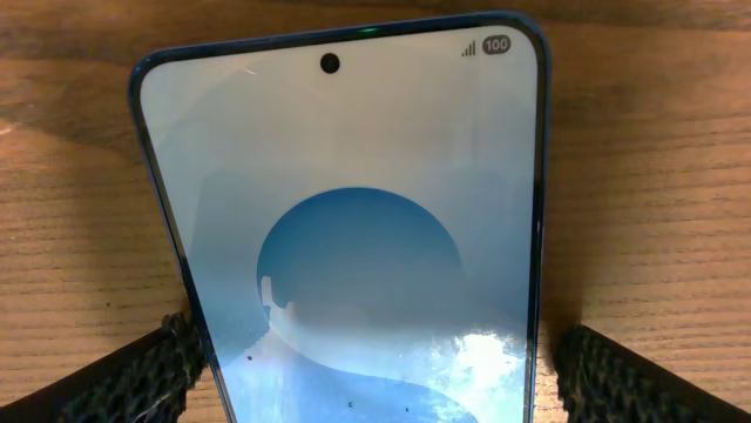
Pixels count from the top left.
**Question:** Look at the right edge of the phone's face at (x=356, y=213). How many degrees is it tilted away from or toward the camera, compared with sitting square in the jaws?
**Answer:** 0 degrees.

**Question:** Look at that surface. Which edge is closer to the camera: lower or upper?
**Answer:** Upper.

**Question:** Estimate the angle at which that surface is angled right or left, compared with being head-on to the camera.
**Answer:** 4 degrees left.

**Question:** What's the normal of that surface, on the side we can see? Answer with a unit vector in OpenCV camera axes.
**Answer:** [-0.02, 0.35, -0.94]

